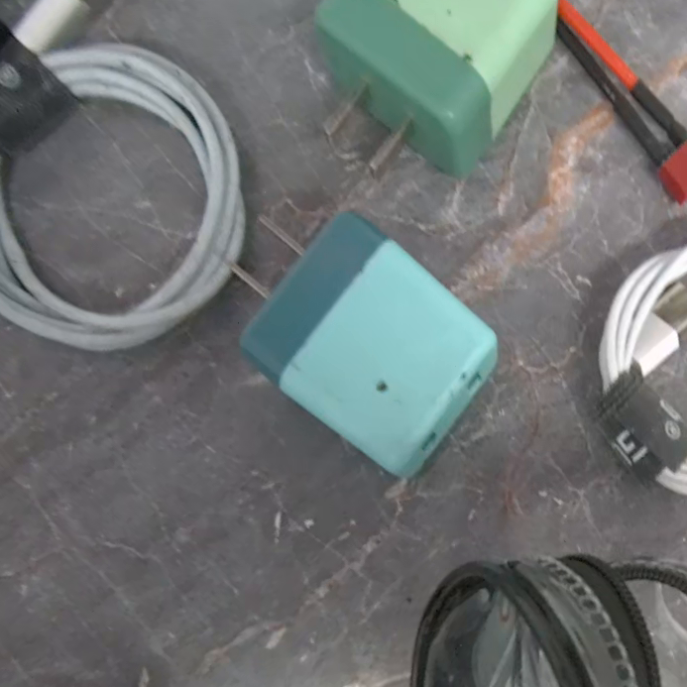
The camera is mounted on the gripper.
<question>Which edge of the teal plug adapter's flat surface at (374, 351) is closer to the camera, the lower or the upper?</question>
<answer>lower</answer>
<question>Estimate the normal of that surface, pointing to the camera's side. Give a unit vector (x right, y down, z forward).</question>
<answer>x=-0.17, y=-0.24, z=-0.95</answer>
